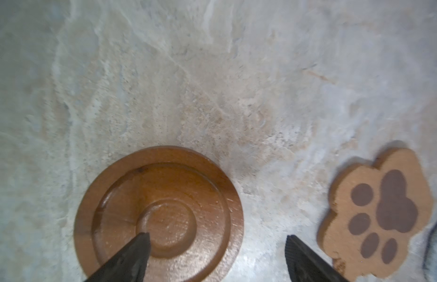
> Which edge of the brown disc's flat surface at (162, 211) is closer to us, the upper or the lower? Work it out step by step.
Normal (right, down, forward): x=0.19, y=0.14, z=-0.97
Result: The upper edge
